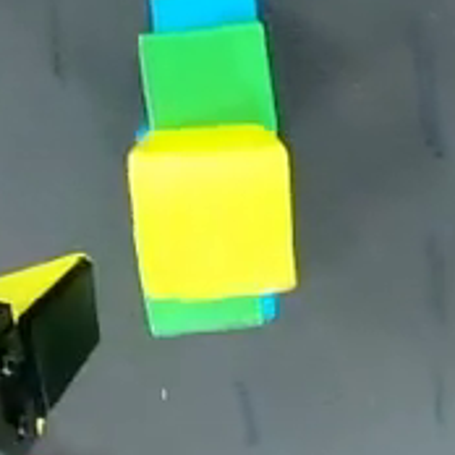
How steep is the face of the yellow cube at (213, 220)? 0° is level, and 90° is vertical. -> 3°
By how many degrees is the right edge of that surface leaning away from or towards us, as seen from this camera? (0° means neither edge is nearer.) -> 1° away
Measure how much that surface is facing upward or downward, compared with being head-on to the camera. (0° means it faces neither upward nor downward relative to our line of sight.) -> 20° down
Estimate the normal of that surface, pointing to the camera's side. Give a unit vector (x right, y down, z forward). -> [0.04, 0.35, -0.94]
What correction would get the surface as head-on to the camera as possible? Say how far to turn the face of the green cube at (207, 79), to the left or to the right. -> Turn it 1° left
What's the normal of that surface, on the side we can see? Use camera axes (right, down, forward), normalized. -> [0.05, 0.33, -0.94]
